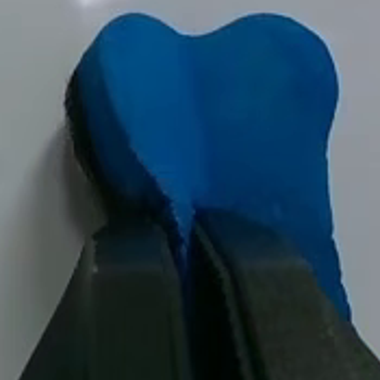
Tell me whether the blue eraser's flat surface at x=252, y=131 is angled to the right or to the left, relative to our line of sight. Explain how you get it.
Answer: Normal (right, down, forward): x=0.30, y=-0.33, z=-0.89
Result: right
